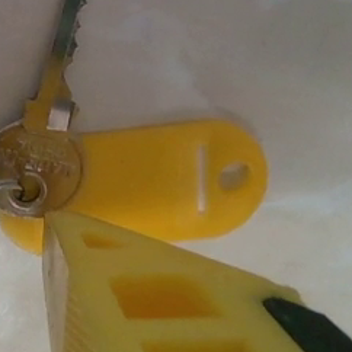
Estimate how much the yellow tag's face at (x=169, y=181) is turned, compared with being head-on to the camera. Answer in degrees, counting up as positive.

-29

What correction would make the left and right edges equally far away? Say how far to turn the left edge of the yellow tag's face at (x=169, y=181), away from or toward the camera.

Turn it 25 deg away from the camera

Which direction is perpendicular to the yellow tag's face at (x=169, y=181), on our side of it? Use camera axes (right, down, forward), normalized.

x=0.38, y=0.44, z=-0.81

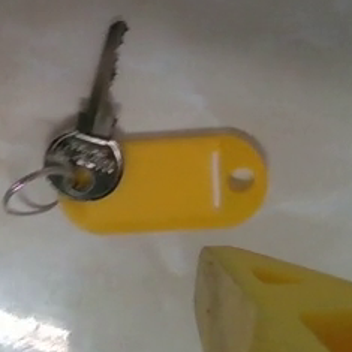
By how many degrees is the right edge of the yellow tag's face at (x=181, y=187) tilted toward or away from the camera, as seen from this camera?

12 deg away from the camera

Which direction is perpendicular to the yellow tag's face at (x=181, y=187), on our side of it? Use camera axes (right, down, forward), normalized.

x=0.19, y=0.34, z=-0.92

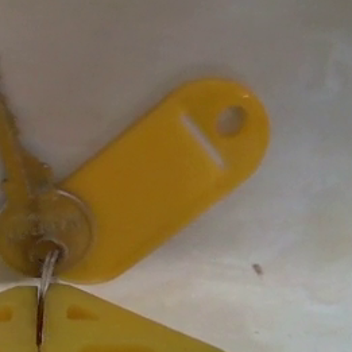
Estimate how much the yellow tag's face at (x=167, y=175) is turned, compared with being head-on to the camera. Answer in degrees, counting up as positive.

-27

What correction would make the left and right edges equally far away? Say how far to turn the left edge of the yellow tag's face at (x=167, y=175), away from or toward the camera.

Turn it 22 deg away from the camera

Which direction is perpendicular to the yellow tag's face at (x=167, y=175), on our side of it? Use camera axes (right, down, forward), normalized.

x=0.34, y=0.43, z=-0.83

